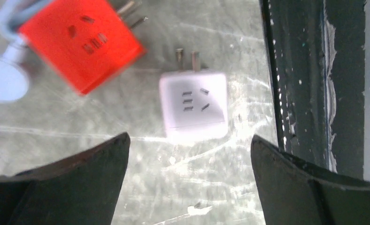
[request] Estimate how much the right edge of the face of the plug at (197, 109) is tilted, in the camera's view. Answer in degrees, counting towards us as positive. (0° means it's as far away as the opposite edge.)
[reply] -8
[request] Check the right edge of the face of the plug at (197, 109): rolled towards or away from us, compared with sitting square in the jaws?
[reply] Away
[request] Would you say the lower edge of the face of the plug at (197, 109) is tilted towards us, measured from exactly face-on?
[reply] No
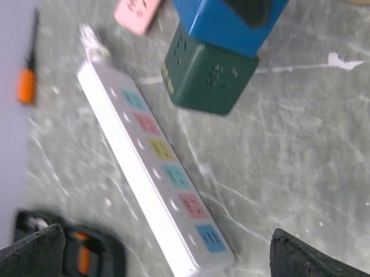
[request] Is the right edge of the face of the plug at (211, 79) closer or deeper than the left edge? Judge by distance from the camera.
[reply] Deeper
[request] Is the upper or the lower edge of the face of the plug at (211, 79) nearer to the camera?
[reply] Upper
